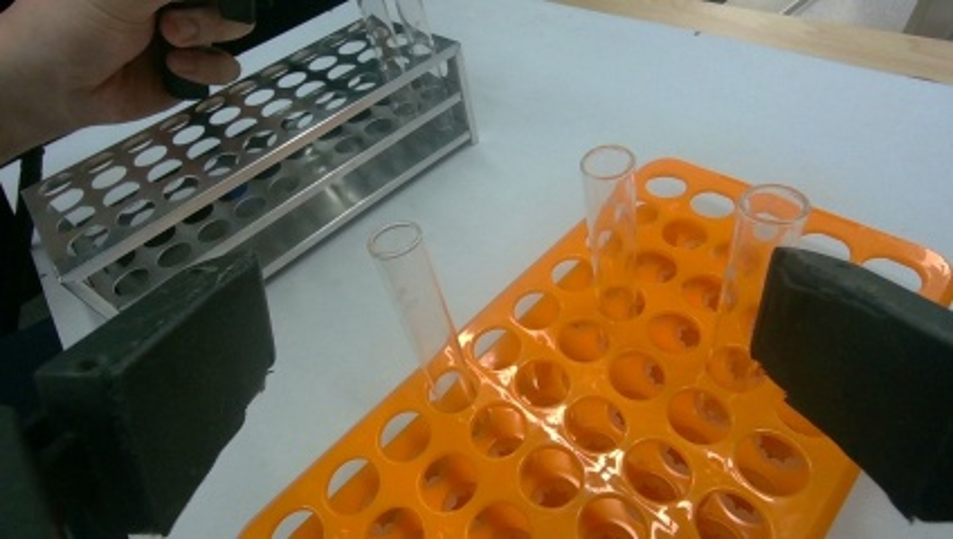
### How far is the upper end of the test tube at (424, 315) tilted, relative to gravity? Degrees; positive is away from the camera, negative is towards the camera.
7

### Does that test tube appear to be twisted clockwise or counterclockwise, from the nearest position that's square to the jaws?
counterclockwise

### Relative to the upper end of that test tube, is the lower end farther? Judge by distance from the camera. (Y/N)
Y

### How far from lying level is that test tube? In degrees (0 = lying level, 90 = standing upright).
83°

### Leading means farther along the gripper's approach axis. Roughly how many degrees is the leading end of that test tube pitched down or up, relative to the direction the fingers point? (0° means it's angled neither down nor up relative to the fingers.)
down by 65°

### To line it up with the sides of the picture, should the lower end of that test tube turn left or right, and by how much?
turn it left by 21°

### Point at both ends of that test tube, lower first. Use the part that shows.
(460, 409) and (389, 224)

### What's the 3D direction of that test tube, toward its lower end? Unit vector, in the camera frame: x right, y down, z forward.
(0.19, 0.73, 0.66)

